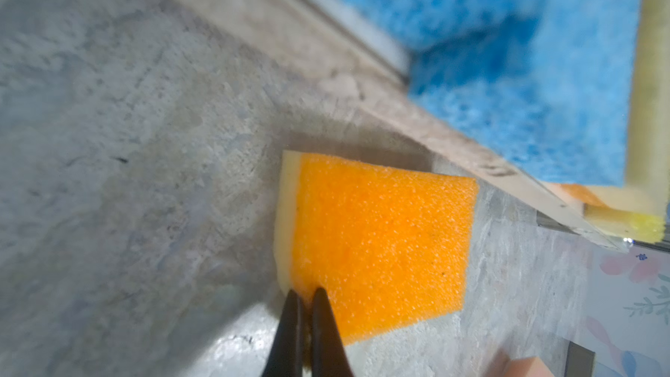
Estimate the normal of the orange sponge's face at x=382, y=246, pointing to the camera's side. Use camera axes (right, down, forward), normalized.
(0.62, 0.12, -0.78)
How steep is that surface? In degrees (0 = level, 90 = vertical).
2 deg.
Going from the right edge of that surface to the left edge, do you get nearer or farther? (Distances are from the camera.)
Nearer.
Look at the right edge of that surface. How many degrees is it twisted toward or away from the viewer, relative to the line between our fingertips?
31 deg away.
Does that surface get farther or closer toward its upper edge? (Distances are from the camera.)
Closer.
